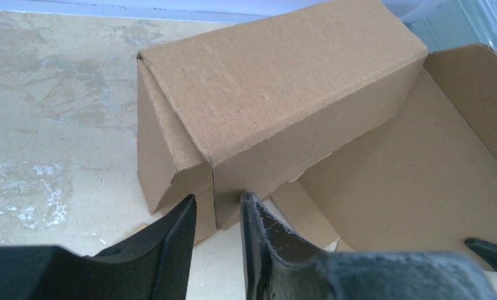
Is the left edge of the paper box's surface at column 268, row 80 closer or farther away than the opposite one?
Closer.
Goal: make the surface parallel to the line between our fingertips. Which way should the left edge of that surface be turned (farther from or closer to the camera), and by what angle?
Turn it farther from the camera by 10°.
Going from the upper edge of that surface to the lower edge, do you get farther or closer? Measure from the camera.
Closer.
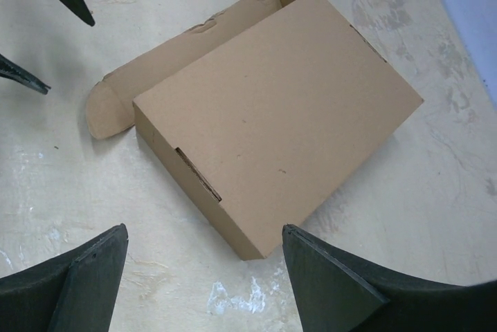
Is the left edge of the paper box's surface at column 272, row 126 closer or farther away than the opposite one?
Closer.
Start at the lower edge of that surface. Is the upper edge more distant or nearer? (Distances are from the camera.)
More distant.
